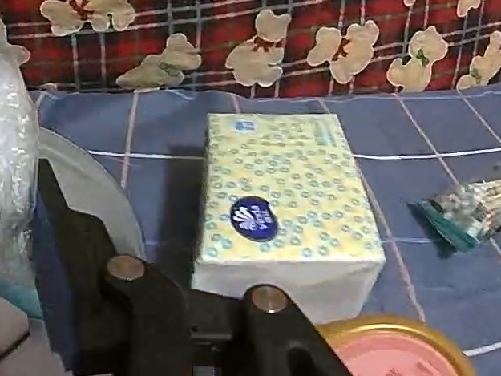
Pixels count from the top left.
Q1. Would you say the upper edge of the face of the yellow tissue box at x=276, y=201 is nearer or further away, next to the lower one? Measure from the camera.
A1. further away

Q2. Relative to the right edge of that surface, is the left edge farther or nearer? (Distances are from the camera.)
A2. nearer

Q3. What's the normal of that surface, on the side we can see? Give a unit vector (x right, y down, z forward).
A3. (0.13, -0.77, -0.62)

